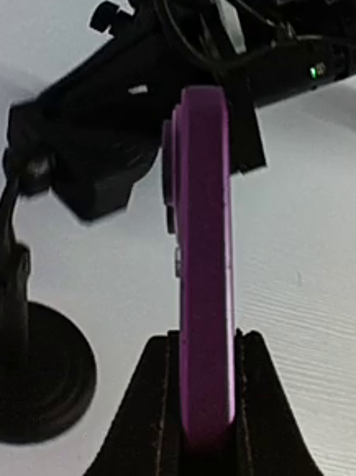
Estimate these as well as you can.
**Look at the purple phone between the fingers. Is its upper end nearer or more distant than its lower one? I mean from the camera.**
More distant.

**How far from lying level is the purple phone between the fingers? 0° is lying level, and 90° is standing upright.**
10 degrees.

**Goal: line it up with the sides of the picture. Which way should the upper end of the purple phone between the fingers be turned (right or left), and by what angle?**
Turn it right by 2 degrees.

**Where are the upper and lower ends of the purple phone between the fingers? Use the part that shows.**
199,87 and 210,452

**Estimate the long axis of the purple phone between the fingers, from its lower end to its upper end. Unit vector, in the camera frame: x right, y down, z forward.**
[-0.01, -0.96, 0.27]

